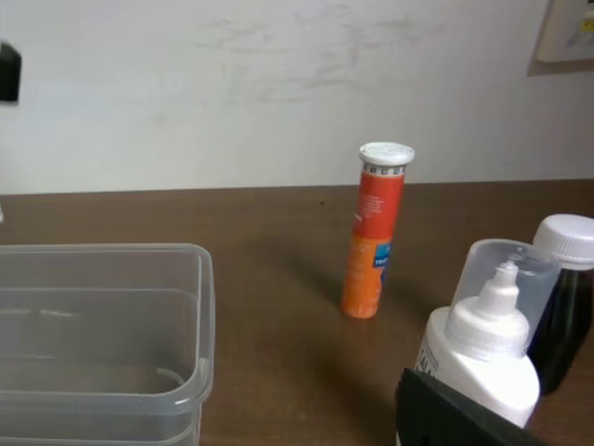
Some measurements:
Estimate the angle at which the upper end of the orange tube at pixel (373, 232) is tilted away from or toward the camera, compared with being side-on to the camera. 32° toward
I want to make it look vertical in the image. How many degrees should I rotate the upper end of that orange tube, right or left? turn it 12° left
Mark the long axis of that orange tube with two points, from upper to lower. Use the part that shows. (391, 144) and (354, 317)
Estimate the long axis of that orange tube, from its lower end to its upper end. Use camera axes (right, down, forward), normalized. [0.08, -0.86, -0.51]
